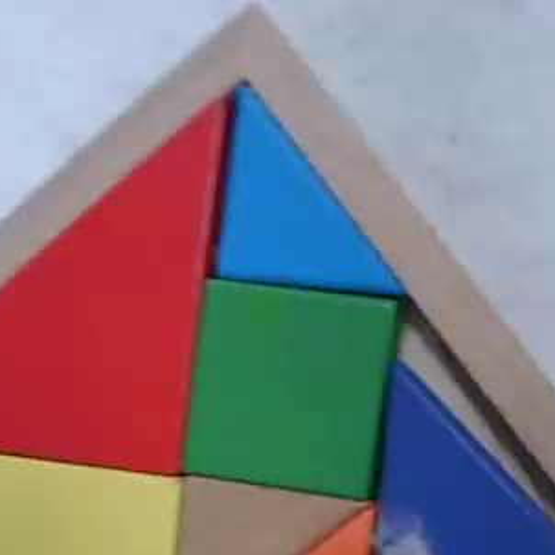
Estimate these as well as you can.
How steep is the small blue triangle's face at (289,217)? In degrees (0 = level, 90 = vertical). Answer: 1 degree.
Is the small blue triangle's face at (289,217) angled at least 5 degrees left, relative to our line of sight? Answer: Yes.
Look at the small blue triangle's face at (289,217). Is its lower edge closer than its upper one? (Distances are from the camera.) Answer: Yes.
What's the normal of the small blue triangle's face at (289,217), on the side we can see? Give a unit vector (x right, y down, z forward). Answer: [-0.35, -0.17, -0.92]
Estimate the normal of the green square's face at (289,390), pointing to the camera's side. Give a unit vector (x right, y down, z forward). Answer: [-0.35, -0.13, -0.93]
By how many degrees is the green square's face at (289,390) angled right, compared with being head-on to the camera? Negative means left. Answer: -20
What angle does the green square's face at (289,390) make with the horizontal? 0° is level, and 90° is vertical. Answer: 1 degree.
